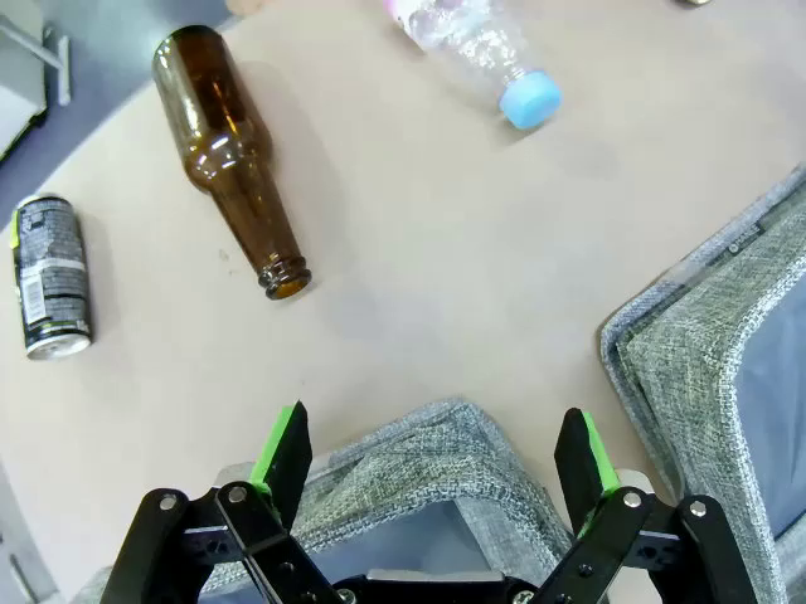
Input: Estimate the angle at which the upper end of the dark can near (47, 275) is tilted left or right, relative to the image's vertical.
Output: Left by 5°
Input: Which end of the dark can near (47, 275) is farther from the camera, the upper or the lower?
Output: The upper end
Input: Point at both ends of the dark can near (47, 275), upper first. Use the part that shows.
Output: (43, 193) and (59, 356)
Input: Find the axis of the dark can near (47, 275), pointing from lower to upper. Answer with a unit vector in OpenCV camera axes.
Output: (-0.34, -0.93, 0.17)
